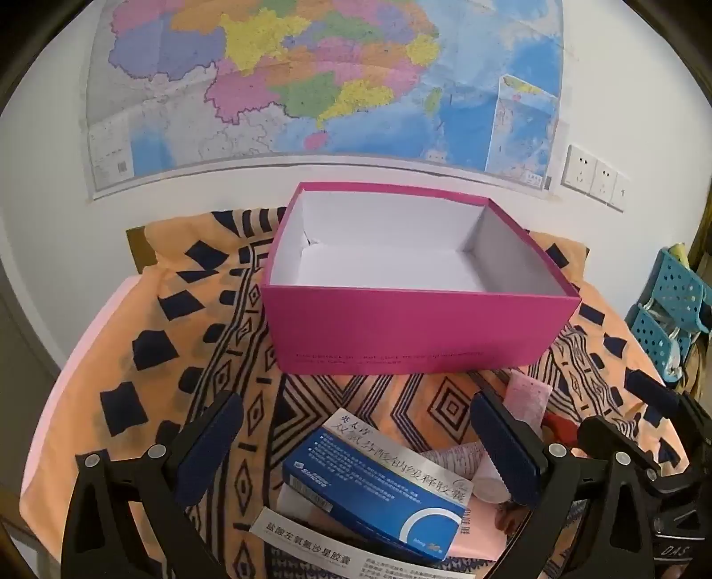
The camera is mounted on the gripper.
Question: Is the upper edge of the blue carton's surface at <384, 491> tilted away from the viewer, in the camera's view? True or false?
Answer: true

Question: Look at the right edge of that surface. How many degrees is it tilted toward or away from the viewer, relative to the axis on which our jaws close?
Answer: away from the viewer by 12 deg

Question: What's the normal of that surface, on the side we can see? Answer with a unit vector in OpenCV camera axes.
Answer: x=0.21, y=-0.88, z=-0.44

